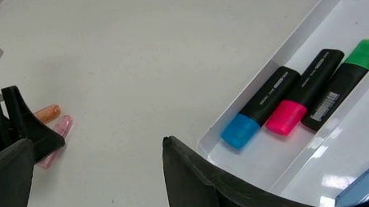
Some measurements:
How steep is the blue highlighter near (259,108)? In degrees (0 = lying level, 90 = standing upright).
2°.
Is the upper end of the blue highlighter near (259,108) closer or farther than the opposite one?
Farther.
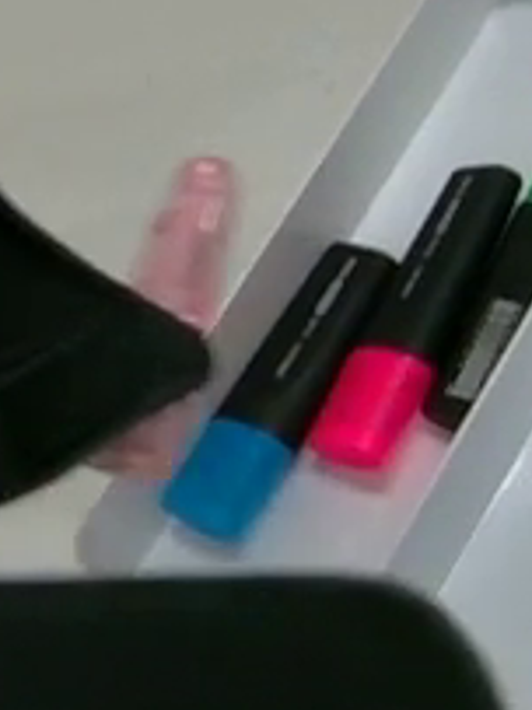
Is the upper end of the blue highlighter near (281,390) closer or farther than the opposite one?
Farther.
